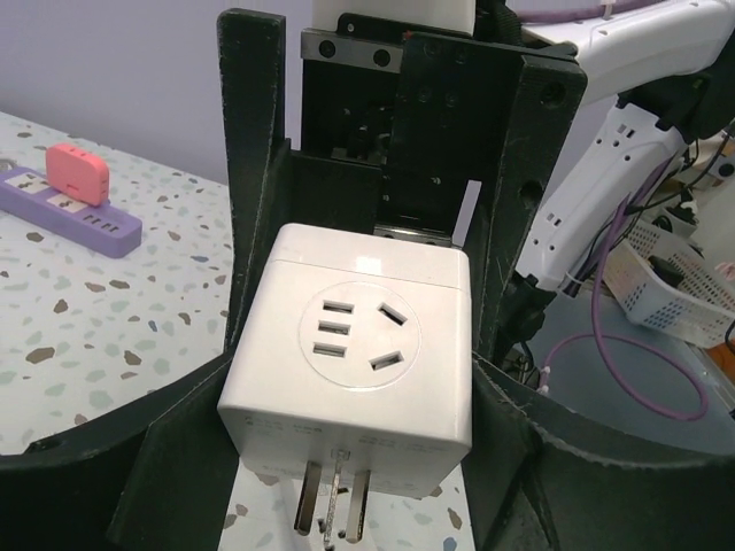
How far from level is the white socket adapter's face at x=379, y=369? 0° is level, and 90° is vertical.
23°
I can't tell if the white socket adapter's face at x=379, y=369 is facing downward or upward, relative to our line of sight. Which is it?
up
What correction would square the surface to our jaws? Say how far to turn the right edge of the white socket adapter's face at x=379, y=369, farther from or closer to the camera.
turn it 4° closer to the camera
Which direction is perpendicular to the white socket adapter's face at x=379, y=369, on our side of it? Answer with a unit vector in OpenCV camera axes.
(0.07, -0.61, -0.79)
